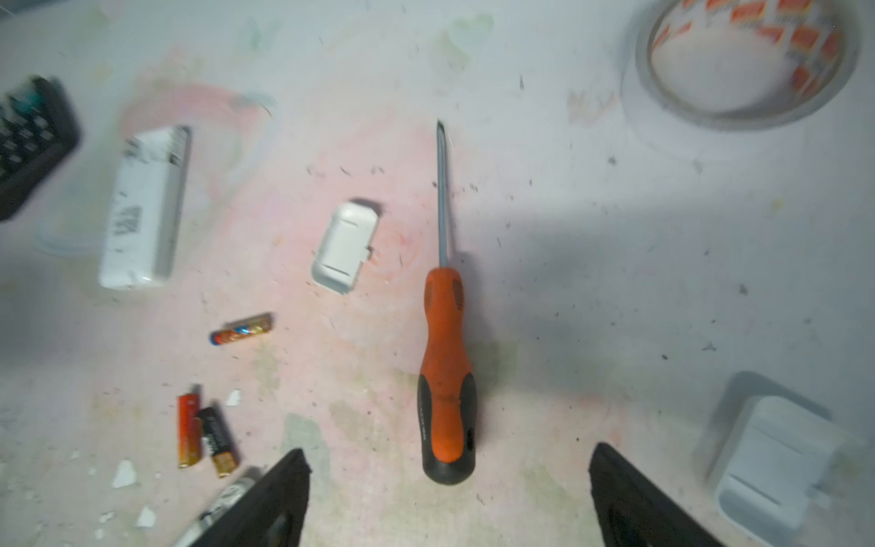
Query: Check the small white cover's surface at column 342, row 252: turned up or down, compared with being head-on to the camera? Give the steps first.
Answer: Normal (right, down, forward): (-0.23, -0.21, -0.95)
Result: Up.
